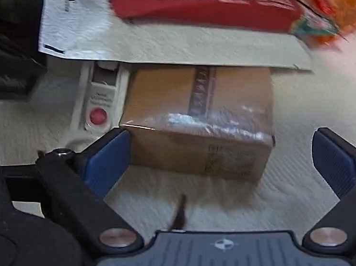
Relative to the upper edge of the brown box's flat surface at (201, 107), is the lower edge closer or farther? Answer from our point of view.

closer

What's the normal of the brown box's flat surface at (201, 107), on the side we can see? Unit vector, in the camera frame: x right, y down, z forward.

[0.07, -0.52, -0.85]

